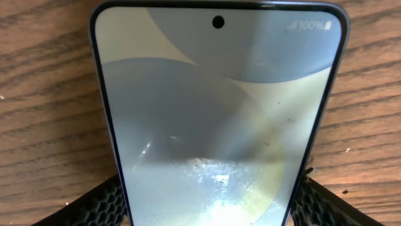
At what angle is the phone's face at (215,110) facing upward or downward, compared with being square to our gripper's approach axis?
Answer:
2° down
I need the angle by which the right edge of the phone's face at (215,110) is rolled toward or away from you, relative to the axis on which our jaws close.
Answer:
0°
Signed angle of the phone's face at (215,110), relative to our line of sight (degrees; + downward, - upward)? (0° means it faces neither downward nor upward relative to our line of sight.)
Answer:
27
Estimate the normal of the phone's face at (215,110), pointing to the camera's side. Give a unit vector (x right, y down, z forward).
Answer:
[-0.01, 0.47, -0.88]
